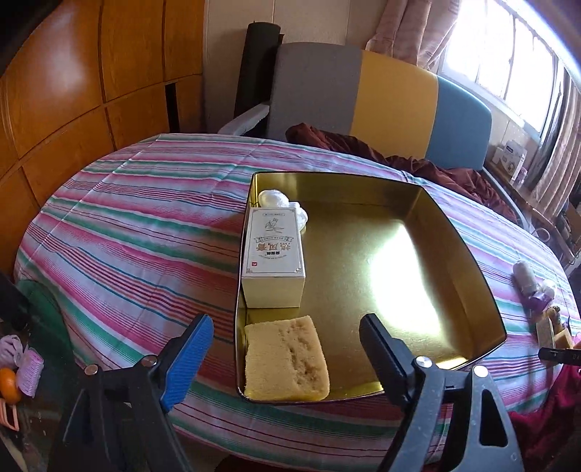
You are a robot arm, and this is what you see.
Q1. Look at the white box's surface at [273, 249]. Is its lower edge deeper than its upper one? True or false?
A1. false

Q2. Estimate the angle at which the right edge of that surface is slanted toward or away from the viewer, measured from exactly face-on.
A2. 0 degrees

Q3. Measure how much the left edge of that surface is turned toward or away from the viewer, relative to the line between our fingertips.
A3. 1 degree toward

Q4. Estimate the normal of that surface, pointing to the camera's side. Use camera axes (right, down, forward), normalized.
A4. x=0.05, y=-0.74, z=-0.67

